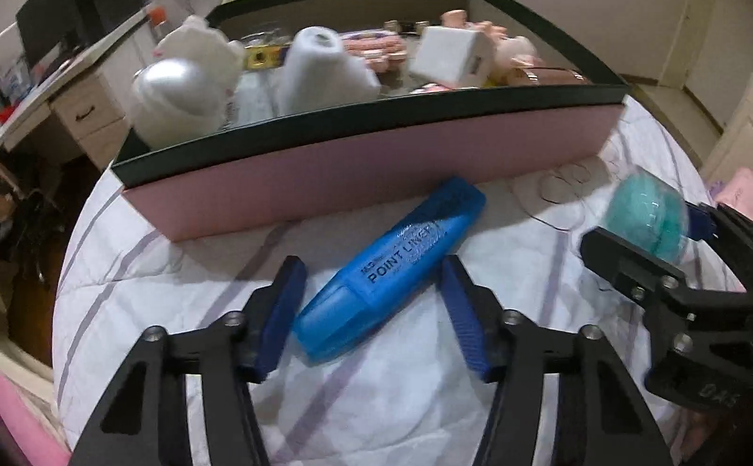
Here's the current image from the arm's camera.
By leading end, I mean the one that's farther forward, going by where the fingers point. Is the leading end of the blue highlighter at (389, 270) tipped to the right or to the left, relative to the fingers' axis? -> to the right
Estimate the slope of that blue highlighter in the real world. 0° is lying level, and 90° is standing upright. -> 0°
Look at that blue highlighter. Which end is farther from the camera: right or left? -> the right end
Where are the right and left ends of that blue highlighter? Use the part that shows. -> (471, 182) and (301, 350)
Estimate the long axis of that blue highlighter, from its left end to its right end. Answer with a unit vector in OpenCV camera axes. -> x=0.69, y=-0.64, z=0.34
